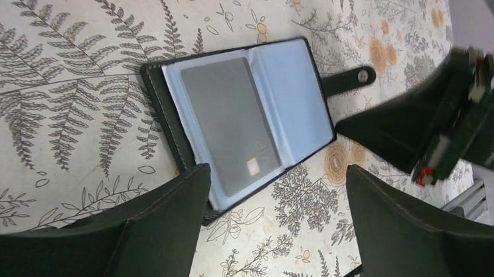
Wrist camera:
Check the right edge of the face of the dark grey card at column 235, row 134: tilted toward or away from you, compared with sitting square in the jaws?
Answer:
Away from me
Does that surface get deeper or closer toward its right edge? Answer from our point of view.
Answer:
Deeper
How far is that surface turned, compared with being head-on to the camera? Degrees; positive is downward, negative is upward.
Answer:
-7
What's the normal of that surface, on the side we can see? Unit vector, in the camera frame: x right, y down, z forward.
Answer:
x=0.57, y=-0.09, z=-0.82
